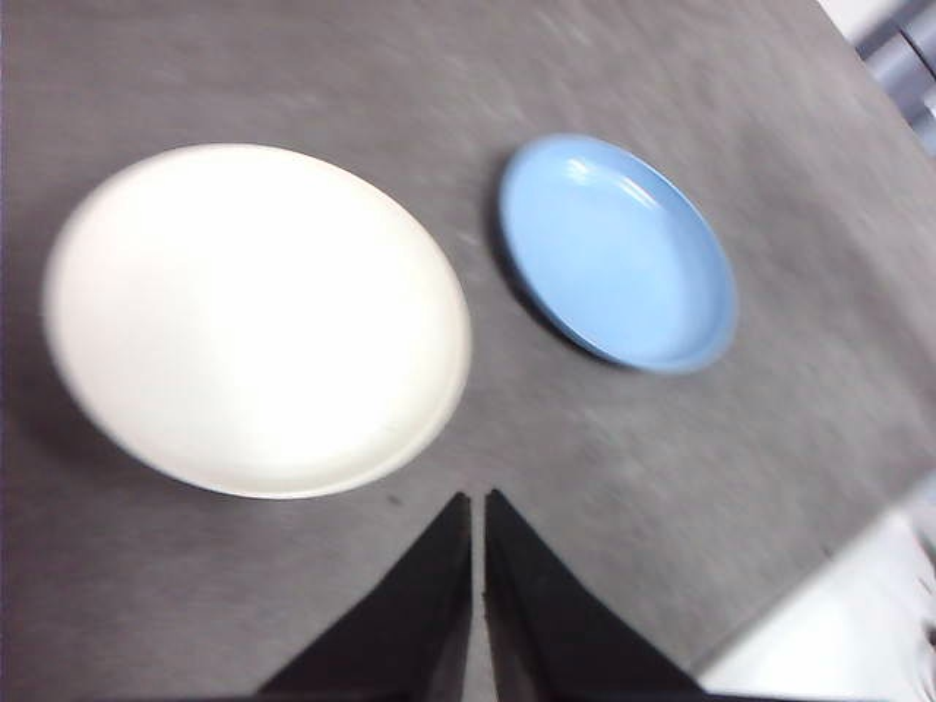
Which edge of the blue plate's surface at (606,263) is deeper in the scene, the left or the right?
The right edge
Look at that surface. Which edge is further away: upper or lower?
The upper edge
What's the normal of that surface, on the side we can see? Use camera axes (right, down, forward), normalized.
x=0.44, y=-0.42, z=-0.79
